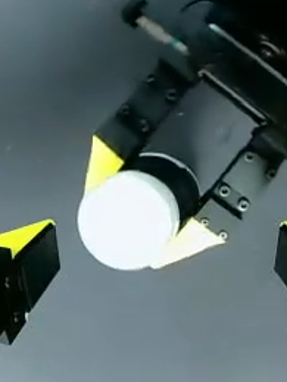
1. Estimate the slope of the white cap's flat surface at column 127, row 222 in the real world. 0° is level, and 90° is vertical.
2°
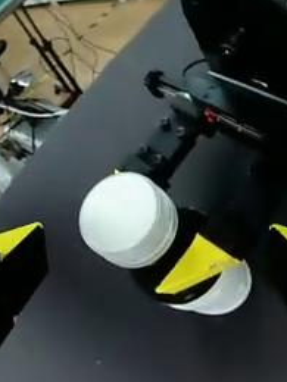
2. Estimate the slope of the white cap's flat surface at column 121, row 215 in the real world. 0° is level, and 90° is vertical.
7°
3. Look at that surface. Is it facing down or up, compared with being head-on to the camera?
up
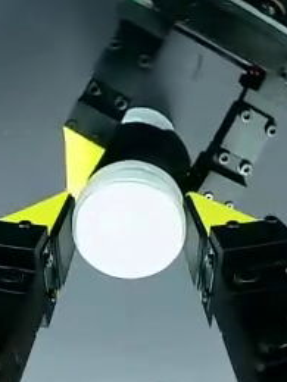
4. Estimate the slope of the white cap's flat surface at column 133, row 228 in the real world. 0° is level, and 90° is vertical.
2°
